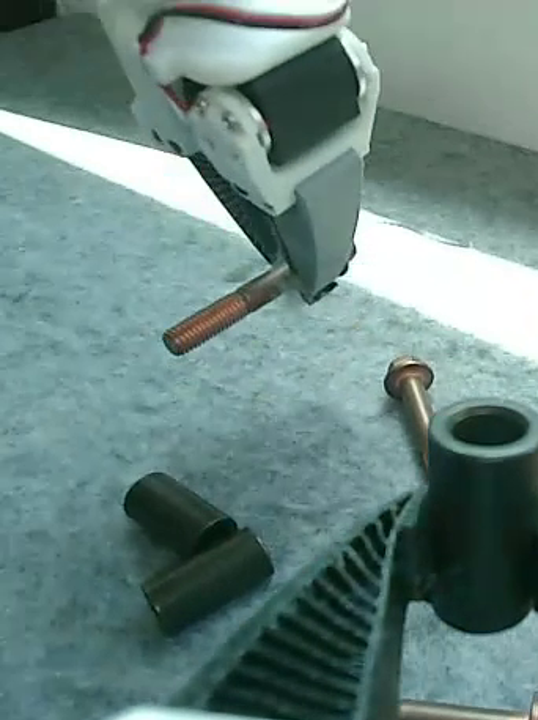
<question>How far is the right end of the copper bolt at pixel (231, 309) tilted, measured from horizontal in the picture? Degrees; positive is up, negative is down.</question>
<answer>32</answer>
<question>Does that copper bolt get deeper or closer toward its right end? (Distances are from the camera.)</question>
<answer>Deeper</answer>
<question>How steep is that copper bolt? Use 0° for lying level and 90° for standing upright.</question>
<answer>7°</answer>
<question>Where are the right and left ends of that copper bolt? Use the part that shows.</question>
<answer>(291, 271) and (168, 349)</answer>
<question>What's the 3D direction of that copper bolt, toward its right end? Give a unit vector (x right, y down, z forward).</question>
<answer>[0.75, -0.57, 0.33]</answer>
